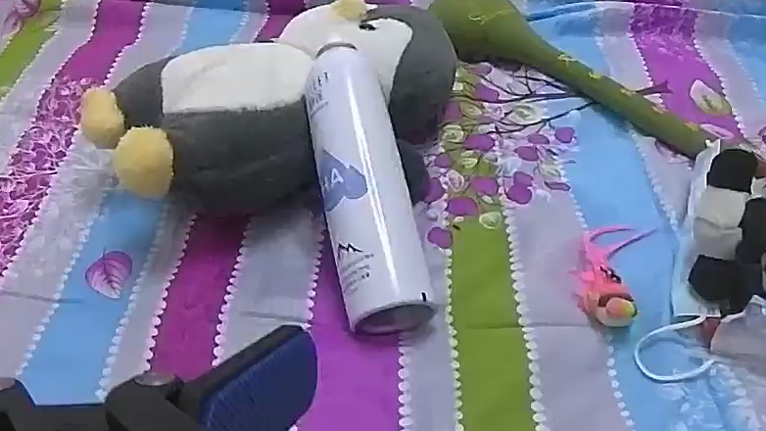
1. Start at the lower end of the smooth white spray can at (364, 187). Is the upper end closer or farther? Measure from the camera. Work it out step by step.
Ends: upper (335, 38); lower (399, 336)
Axis, lower to upper (right, down, forward): (-0.20, -0.87, 0.46)
Result: farther
